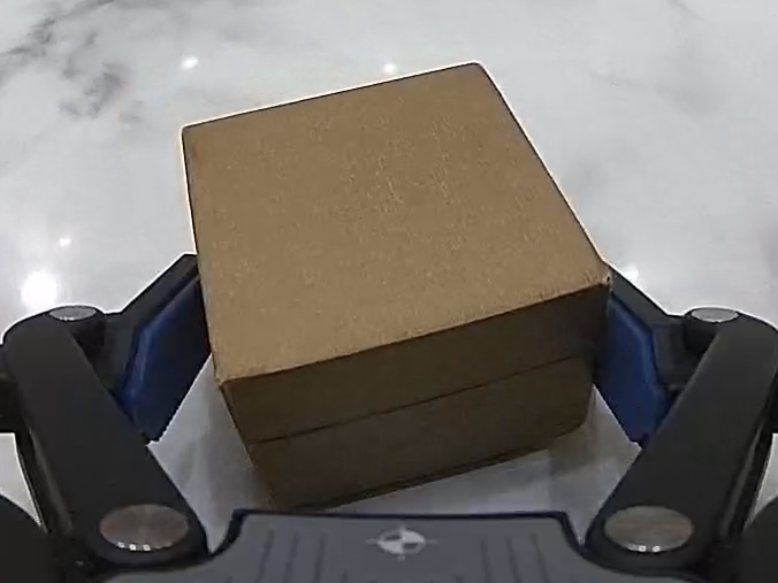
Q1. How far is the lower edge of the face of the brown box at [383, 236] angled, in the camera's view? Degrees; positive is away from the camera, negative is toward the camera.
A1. -41

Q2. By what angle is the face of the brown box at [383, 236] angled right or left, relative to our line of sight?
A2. 4 degrees left.

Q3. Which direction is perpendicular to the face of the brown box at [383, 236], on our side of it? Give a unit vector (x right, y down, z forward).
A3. x=-0.05, y=-0.61, z=-0.79

